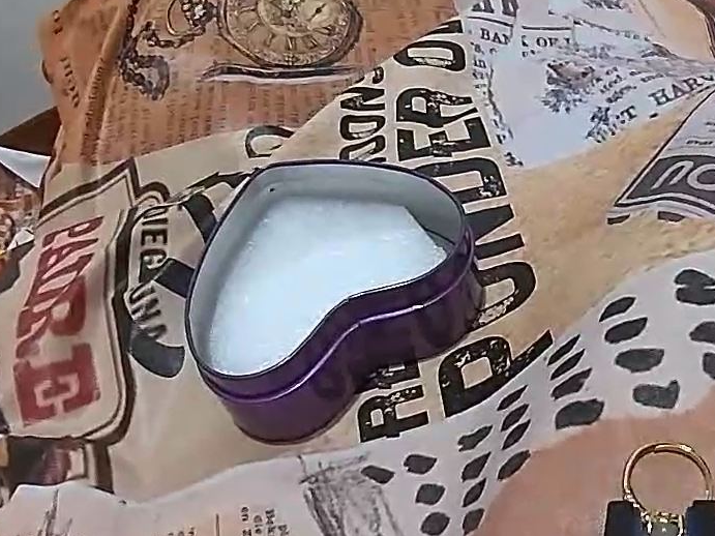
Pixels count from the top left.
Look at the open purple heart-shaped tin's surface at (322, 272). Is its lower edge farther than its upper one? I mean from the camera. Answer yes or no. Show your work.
Normal (right, down, forward): x=-0.28, y=-0.70, z=-0.66
Result: no
